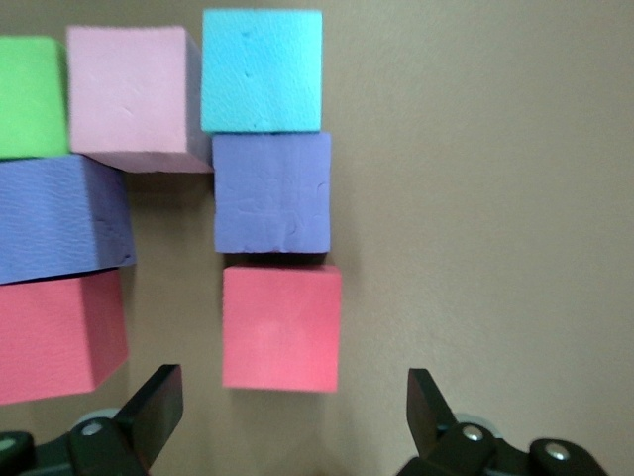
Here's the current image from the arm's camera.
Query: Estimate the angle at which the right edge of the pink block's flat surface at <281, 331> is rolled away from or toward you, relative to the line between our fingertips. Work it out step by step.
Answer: Normal (right, down, forward): x=-0.03, y=0.02, z=-1.00
Line between the fingertips: x=1.00, y=-0.02, z=-0.01
Result: 1 degree toward
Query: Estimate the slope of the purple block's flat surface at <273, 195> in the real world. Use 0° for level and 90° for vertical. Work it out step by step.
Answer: Normal (right, down, forward): x=-0.04, y=-0.01, z=-1.00
Up: x=-0.02, y=0.02, z=-1.00
Result: 1 degree
